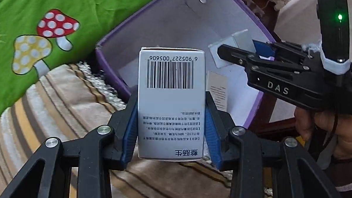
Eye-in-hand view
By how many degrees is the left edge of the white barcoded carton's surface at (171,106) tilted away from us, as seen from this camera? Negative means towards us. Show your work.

Normal (right, down, forward): x=0.05, y=0.07, z=-1.00
Result: -1

